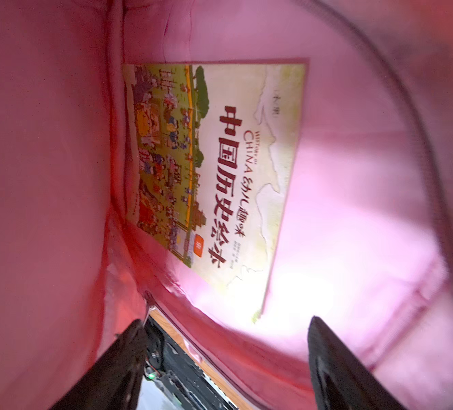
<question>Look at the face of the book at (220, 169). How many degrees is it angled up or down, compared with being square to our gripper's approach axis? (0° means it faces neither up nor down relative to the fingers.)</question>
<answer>Up by 4 degrees</answer>
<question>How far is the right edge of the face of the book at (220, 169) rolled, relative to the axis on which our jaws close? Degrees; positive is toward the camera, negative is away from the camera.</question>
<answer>42</answer>
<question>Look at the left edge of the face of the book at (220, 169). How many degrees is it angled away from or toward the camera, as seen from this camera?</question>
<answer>Away by 44 degrees</answer>
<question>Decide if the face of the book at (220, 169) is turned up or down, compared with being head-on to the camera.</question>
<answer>Down</answer>
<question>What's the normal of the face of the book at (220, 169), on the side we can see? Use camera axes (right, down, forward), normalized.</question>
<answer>x=-0.66, y=0.30, z=-0.68</answer>
